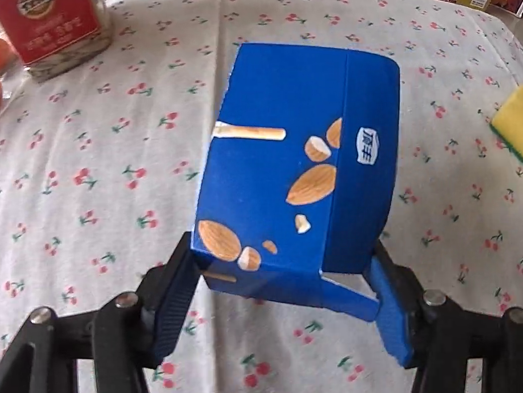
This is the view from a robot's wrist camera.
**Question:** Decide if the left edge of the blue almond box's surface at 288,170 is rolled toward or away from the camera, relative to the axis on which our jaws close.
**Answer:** away

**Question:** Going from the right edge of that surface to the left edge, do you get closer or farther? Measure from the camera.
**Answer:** farther

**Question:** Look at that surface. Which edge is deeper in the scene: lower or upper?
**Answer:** upper

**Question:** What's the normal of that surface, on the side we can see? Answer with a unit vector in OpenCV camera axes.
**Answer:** [-0.22, -0.28, -0.94]

